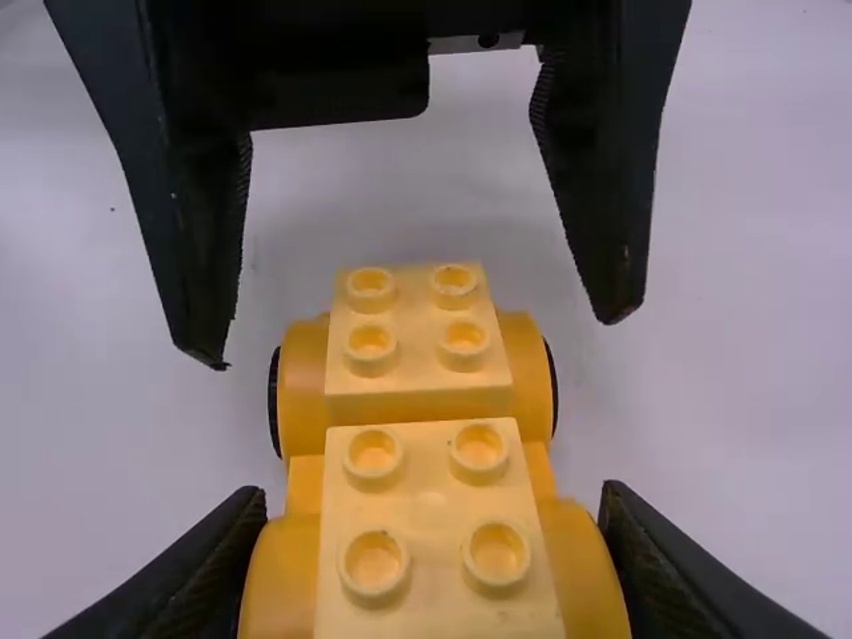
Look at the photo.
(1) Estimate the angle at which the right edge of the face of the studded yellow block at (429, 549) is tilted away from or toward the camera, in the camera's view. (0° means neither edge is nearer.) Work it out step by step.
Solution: Normal (right, down, forward): x=-0.04, y=-0.73, z=-0.68
Result: 2 degrees toward the camera.
